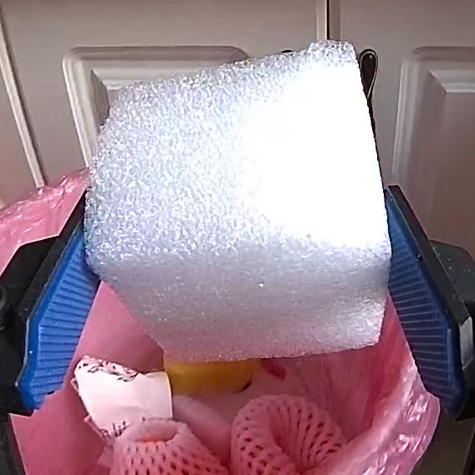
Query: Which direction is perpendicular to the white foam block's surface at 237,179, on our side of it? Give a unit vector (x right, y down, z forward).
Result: x=-0.26, y=-0.43, z=-0.86
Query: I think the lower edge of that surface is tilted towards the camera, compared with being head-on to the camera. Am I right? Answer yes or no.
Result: yes
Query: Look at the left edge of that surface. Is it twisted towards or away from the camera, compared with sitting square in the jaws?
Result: away
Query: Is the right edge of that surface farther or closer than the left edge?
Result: closer
